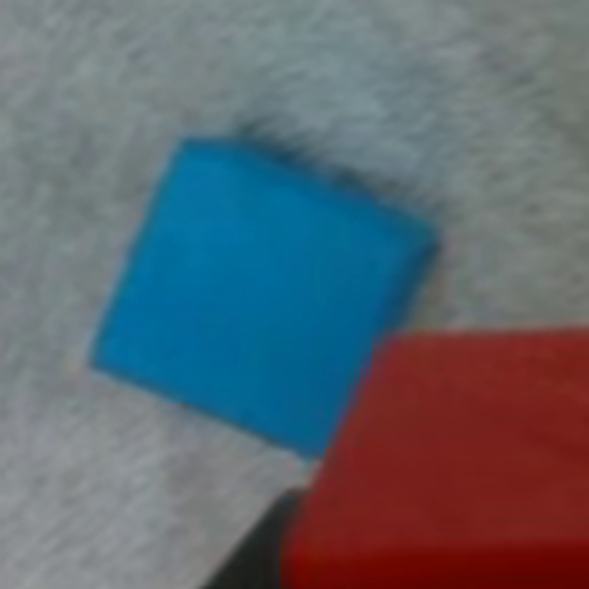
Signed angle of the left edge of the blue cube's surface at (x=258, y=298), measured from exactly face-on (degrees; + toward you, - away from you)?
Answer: -9
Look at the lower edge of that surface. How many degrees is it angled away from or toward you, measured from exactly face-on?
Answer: Away by 4 degrees.
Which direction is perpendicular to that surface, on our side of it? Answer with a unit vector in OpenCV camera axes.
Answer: (-0.14, 0.06, -0.99)
